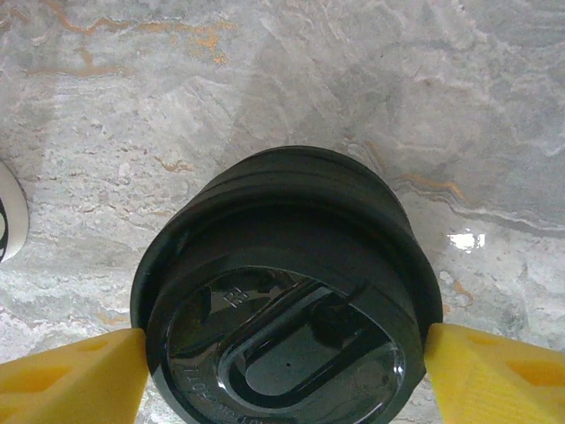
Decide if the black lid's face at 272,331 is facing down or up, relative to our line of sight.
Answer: down
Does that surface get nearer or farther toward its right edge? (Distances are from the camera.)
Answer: nearer
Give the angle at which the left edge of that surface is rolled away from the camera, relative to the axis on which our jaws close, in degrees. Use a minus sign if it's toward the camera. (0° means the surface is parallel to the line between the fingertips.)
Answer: 7
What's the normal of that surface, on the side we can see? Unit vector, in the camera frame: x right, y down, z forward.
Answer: (-0.13, 0.31, -0.94)
